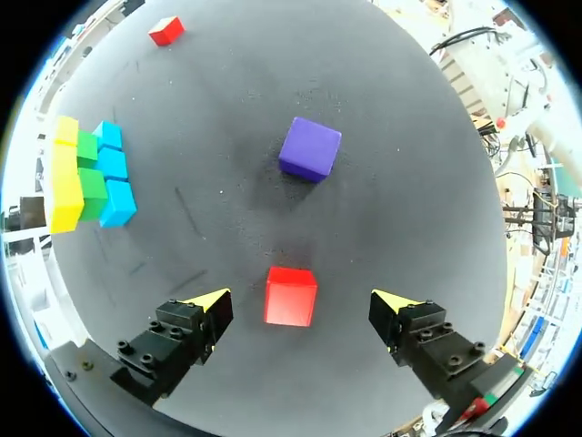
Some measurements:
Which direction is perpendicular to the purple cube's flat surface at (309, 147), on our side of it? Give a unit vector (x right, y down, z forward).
(0.01, 0.04, -1.00)
